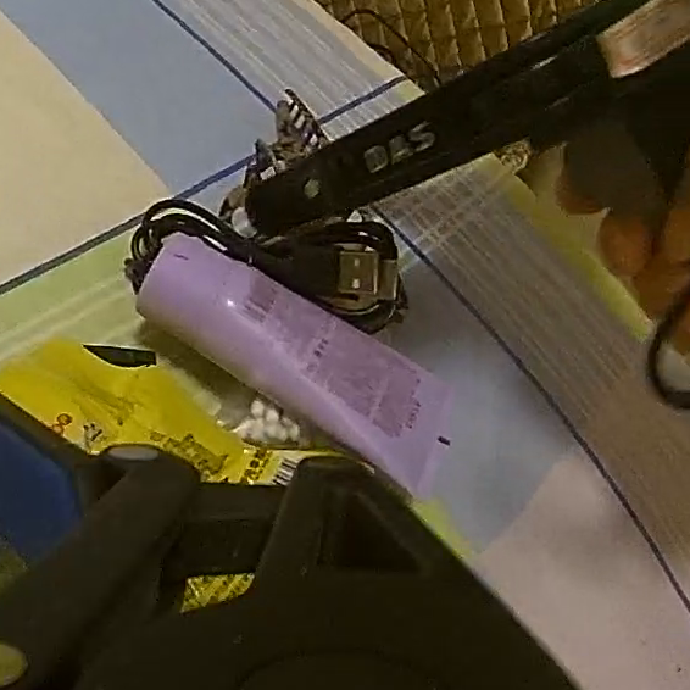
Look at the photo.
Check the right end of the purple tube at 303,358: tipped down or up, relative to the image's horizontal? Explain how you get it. Ends: right 449,453; left 152,264
Result: Down
